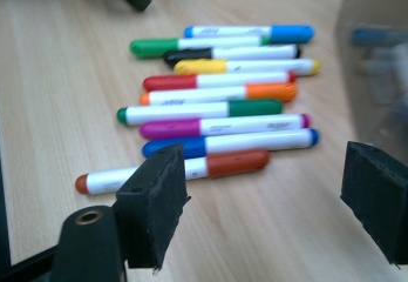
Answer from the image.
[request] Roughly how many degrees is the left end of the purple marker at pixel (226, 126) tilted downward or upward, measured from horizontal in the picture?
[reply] Downward by 4 deg
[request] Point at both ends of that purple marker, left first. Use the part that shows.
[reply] (140, 132) and (310, 120)
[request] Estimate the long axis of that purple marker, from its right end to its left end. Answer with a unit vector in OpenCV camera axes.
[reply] [-1.00, 0.08, 0.03]
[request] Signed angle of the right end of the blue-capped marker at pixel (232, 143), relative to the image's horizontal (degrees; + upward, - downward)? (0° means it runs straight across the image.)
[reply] 2
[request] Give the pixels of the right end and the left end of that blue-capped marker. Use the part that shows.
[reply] (319, 140) and (142, 146)
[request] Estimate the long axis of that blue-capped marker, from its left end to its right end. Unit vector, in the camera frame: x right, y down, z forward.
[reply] [1.00, -0.04, -0.03]
